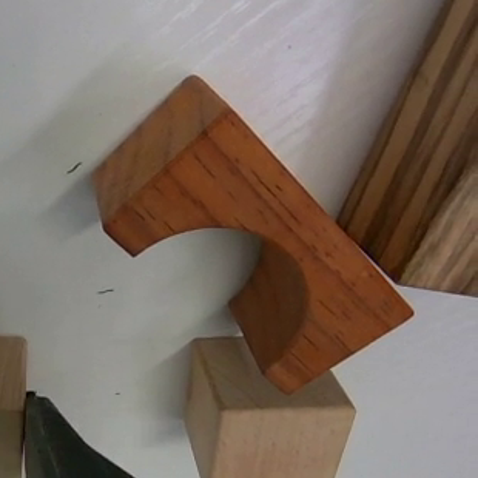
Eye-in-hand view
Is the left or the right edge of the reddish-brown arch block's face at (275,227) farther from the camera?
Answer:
the right edge
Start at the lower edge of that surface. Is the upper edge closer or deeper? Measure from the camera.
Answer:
closer
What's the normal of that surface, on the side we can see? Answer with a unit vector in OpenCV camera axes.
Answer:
[0.25, 0.44, -0.86]
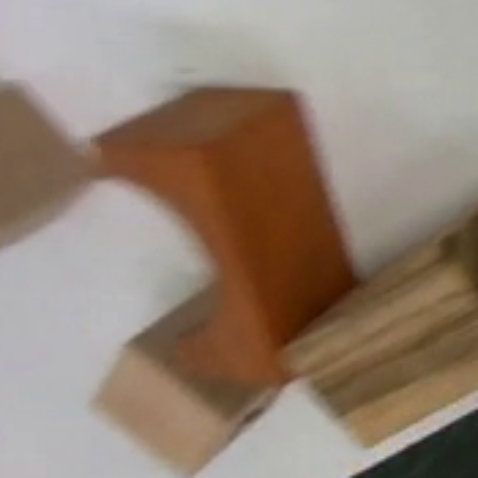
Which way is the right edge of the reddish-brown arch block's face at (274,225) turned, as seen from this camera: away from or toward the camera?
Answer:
away from the camera
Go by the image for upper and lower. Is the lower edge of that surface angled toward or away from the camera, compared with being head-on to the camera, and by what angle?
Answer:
away from the camera by 6°
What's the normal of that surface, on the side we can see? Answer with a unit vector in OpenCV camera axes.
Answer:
[0.67, 0.09, -0.74]
